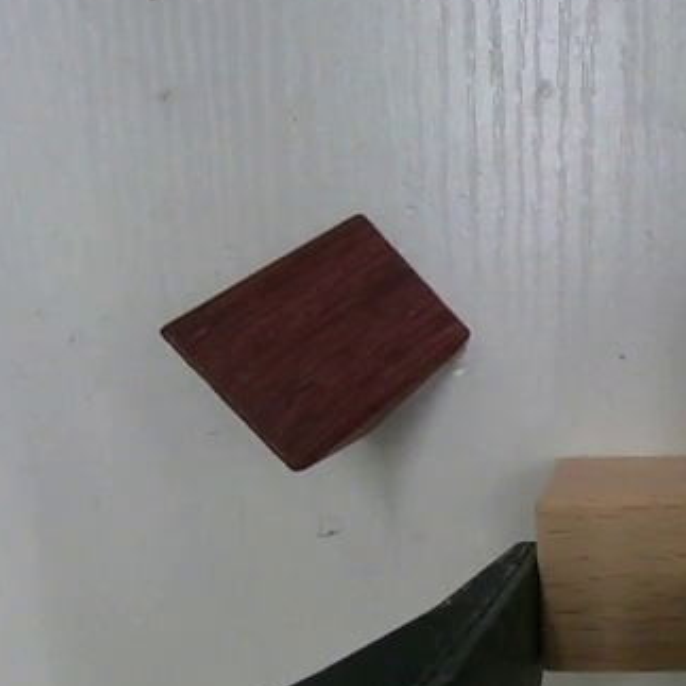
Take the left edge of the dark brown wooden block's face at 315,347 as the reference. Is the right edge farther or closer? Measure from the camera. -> farther
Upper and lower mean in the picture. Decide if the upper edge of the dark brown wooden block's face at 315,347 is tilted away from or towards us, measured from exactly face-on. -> away
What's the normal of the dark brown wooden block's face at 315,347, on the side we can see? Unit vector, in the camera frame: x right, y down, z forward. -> x=0.23, y=-0.38, z=-0.90
